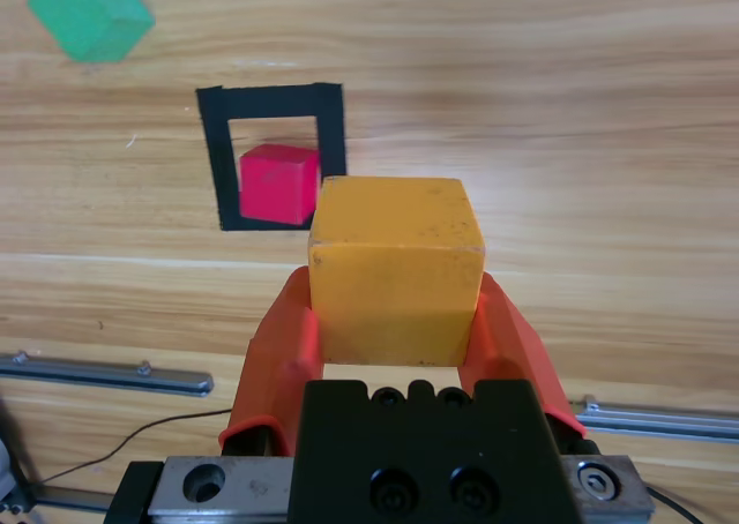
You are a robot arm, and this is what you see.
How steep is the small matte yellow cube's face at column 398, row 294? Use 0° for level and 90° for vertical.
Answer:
11 degrees.
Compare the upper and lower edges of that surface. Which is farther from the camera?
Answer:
Lower.
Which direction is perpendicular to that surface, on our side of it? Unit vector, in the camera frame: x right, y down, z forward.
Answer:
x=-0.03, y=0.54, z=-0.84
